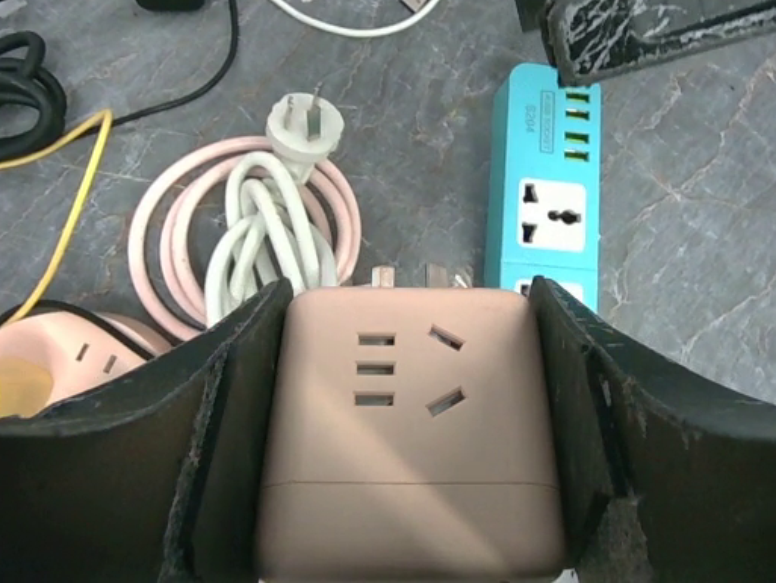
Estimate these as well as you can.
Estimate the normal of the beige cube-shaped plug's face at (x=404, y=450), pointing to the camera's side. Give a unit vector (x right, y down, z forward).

(-0.02, -0.53, -0.85)

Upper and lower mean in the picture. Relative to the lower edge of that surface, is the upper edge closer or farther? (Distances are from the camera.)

farther

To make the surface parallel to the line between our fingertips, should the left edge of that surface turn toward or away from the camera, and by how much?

turn it away from the camera by 2°

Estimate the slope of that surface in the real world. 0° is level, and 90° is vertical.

29°

